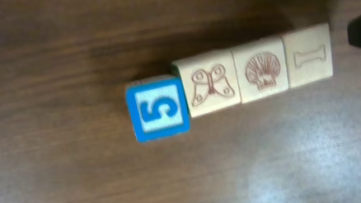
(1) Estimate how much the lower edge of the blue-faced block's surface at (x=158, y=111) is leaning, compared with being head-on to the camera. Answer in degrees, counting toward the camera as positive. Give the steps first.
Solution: Normal (right, down, forward): (0.15, 0.21, -0.97)
Result: -14
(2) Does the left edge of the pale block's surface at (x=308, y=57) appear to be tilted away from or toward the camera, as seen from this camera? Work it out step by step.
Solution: Normal (right, down, forward): (0.23, 0.11, -0.97)
Result: toward
